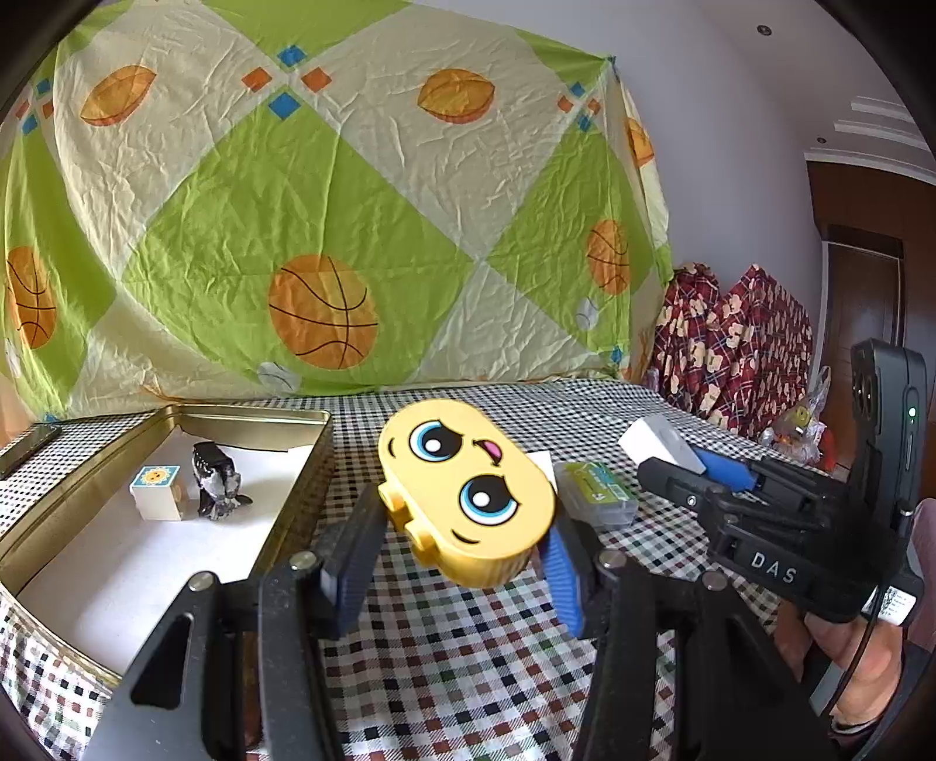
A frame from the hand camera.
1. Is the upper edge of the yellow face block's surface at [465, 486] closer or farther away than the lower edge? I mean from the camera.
Farther away
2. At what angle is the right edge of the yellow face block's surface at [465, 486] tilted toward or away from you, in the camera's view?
Away from me by 3 degrees
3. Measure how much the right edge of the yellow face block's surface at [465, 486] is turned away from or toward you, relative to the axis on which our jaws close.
Away from me by 1 degree
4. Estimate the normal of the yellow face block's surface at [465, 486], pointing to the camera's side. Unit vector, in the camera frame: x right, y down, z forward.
(0.05, -0.74, -0.68)
